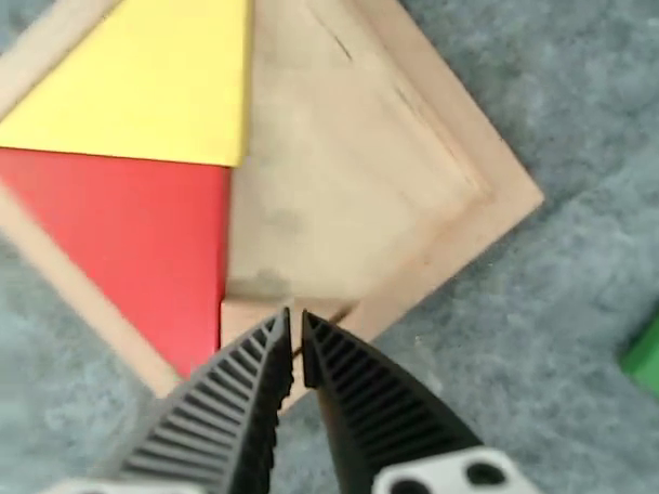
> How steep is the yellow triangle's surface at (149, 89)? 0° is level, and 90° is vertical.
0 degrees.
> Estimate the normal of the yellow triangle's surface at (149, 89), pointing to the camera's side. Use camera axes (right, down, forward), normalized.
[-0.03, 0.13, -0.99]
